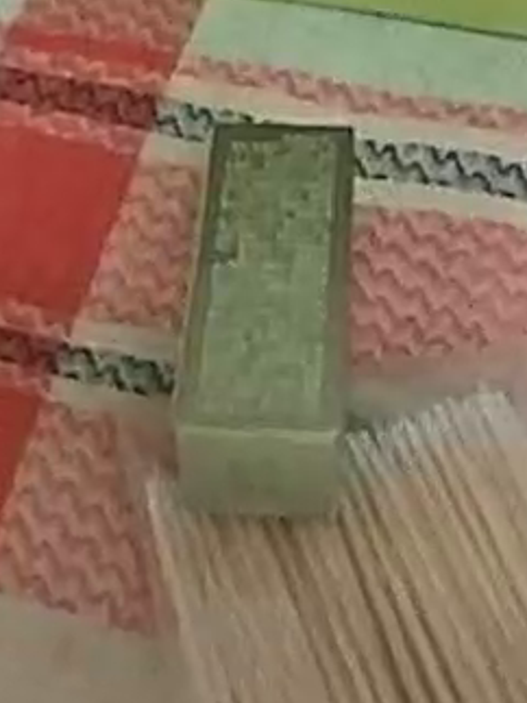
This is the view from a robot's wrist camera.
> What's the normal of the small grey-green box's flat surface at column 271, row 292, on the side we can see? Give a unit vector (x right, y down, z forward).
[-0.07, -0.61, -0.79]
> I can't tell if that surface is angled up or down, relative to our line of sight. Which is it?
up
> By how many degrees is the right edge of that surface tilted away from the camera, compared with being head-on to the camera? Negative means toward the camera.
-5
